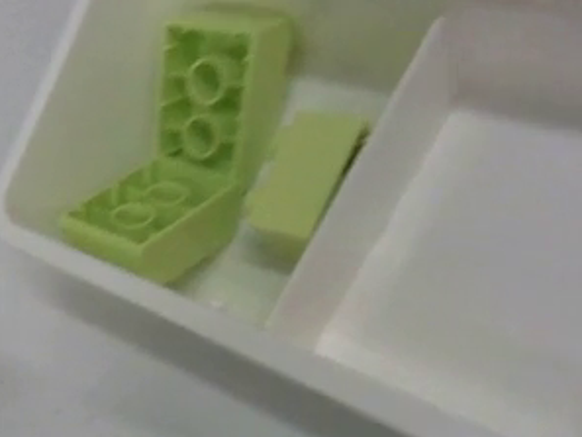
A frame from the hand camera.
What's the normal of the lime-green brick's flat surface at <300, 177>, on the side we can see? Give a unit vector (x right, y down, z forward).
x=-0.30, y=-0.31, z=-0.90
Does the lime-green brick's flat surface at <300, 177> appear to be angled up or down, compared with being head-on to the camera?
Up.
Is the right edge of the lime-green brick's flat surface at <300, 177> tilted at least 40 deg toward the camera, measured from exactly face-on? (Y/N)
N
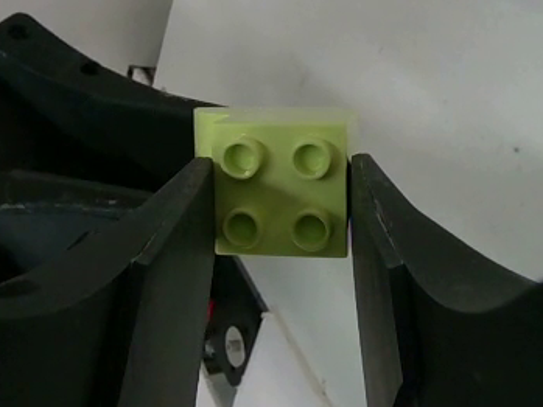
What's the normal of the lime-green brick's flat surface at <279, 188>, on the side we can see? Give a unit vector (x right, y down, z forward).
x=-0.13, y=0.23, z=-0.96
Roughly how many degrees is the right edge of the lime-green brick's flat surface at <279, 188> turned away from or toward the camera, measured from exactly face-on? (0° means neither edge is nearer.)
7 deg toward.
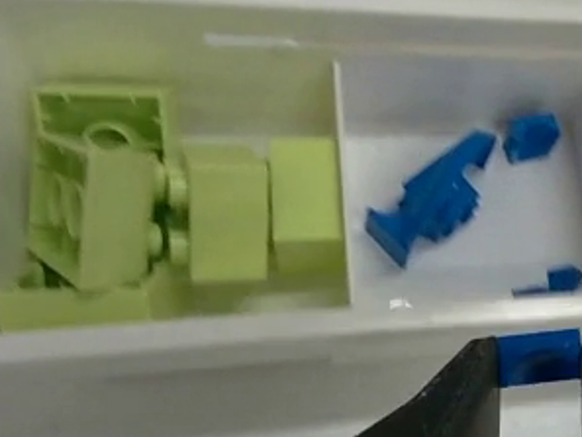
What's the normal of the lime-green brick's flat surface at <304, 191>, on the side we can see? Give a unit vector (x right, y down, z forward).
x=-0.08, y=-0.39, z=-0.92
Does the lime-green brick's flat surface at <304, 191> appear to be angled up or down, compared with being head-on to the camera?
Up.
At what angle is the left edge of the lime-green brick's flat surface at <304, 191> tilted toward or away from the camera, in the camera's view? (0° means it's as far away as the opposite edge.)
4 deg away.
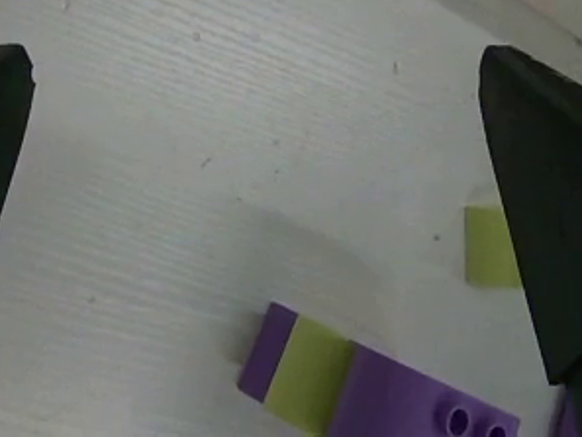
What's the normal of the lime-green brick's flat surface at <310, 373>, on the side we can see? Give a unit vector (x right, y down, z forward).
x=-0.61, y=-0.32, z=-0.72
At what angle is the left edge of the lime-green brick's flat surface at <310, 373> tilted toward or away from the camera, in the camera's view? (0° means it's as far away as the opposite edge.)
37 deg away.
